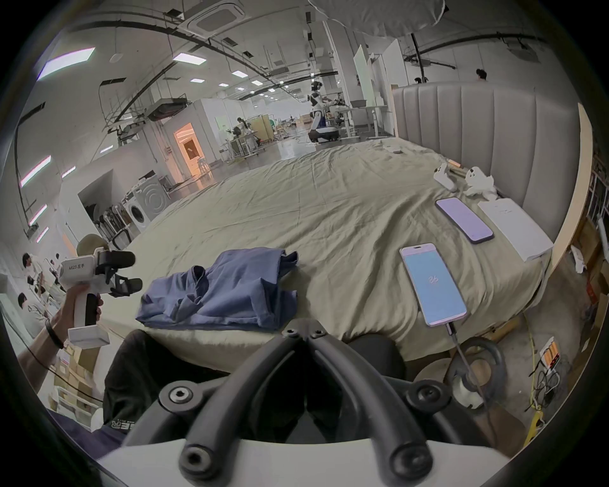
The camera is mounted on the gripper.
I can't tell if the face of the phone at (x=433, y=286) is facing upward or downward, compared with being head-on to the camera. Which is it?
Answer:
Up.
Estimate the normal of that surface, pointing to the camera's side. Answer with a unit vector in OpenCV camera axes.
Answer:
(-0.25, -0.73, -0.63)
